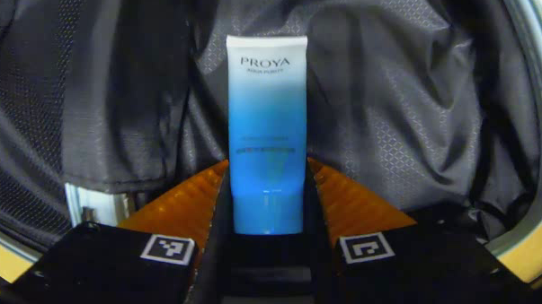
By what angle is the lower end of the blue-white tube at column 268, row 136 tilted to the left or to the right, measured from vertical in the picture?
2° left.
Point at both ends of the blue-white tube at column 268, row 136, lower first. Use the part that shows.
column 265, row 234 and column 271, row 36
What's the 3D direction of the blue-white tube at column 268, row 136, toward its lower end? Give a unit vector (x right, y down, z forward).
x=-0.02, y=1.00, z=-0.03
